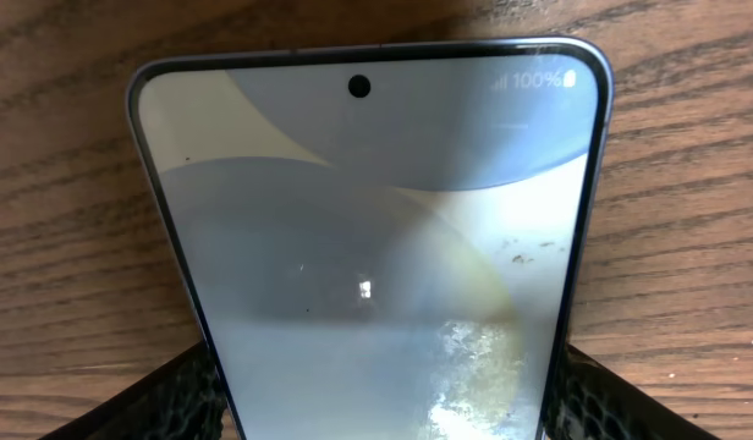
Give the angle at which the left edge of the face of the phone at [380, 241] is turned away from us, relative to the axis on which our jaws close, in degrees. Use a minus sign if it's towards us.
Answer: 2
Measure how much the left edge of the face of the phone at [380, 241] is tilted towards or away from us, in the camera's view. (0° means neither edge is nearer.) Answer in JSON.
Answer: {"direction": "away", "degrees": 4}
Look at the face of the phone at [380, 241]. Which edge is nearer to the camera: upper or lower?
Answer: upper
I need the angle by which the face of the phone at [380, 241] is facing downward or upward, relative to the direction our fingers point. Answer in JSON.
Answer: {"direction": "down", "degrees": 1}
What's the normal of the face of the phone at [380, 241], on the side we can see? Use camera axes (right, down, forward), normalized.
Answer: x=-0.07, y=0.45, z=-0.89
